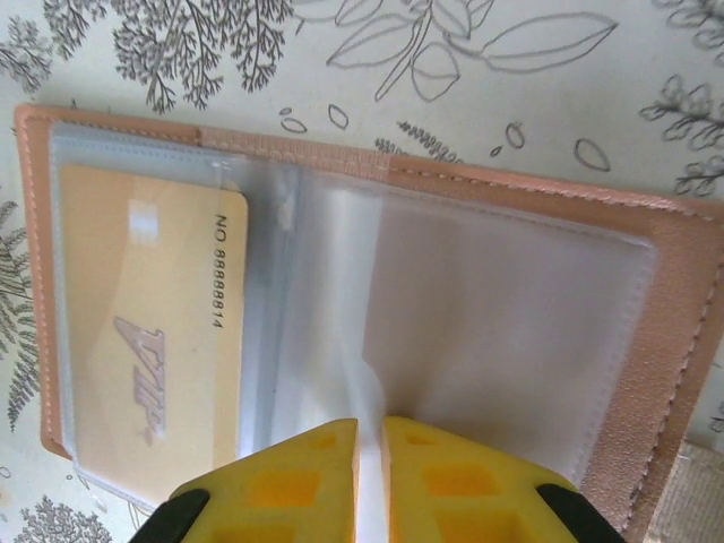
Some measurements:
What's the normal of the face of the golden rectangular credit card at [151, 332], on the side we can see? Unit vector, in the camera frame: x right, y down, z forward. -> x=-0.38, y=0.18, z=-0.91
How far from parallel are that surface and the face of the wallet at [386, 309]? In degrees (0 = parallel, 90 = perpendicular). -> 3 degrees
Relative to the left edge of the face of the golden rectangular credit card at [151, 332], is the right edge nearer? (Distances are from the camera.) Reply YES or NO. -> YES
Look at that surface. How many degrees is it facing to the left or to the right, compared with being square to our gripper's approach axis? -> 23 degrees to the left
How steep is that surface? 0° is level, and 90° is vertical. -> 2 degrees
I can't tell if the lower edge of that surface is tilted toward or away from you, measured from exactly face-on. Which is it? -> Away from me
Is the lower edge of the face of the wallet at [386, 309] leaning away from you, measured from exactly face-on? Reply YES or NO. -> YES
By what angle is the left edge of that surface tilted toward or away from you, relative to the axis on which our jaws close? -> 19 degrees away from me
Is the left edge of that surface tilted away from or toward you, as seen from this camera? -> Away from me
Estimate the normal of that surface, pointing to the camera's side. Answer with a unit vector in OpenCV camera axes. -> x=-0.33, y=0.19, z=-0.92
